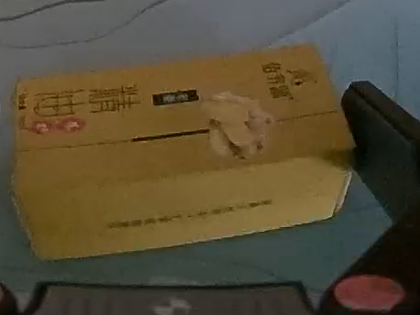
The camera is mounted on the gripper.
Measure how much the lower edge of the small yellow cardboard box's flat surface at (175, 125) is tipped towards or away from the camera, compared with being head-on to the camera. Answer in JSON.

{"direction": "towards", "degrees": 32}

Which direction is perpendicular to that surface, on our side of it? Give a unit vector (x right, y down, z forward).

(0.04, -0.49, -0.87)

